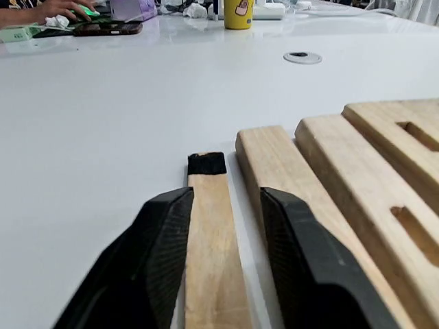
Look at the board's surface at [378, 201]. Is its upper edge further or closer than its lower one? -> further
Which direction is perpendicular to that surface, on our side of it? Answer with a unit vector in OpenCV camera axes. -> (-0.03, -0.76, -0.65)
